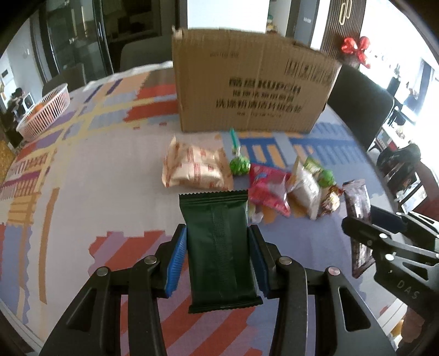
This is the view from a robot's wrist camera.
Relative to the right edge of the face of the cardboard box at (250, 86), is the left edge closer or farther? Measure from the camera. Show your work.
Normal (right, down, forward): [0.10, 0.84, -0.54]
Result: Closer

